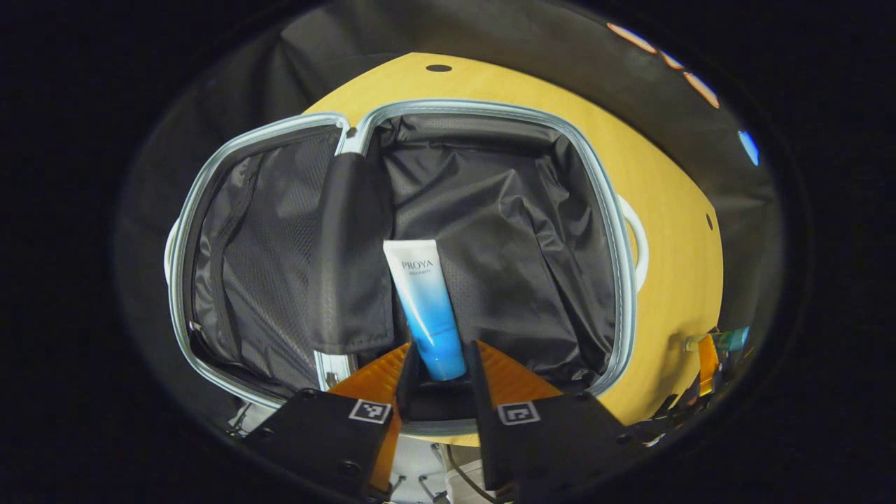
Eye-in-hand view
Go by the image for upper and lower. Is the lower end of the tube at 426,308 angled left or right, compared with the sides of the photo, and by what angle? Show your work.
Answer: Ends: lower 449,379; upper 407,235
Result: 16 degrees right
